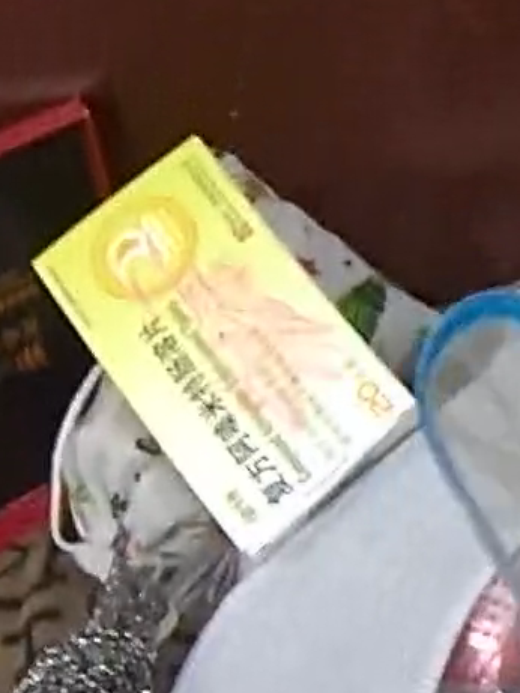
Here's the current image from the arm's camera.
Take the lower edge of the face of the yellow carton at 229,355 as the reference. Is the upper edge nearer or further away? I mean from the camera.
Further away.
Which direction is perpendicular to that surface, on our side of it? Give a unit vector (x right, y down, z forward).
[-0.14, -0.31, -0.94]
